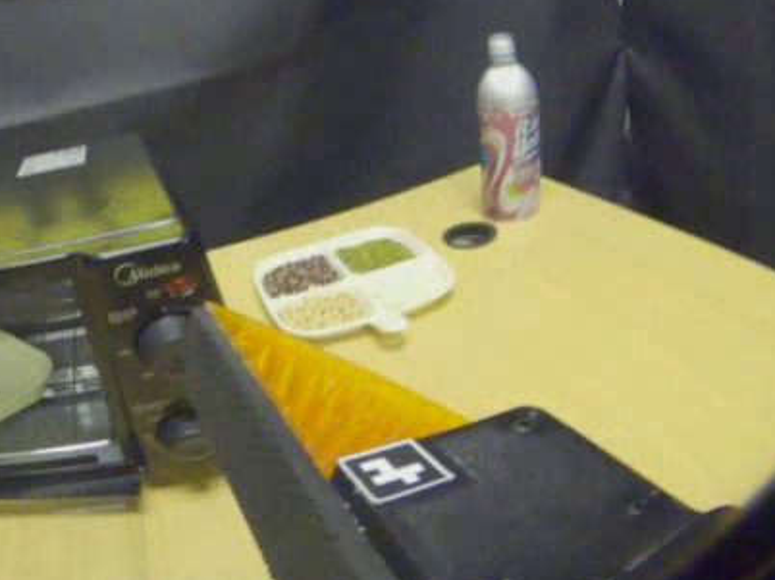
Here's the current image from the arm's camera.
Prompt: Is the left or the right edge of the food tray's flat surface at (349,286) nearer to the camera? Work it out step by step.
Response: Normal (right, down, forward): (-0.08, -0.82, -0.56)
Result: The right edge.

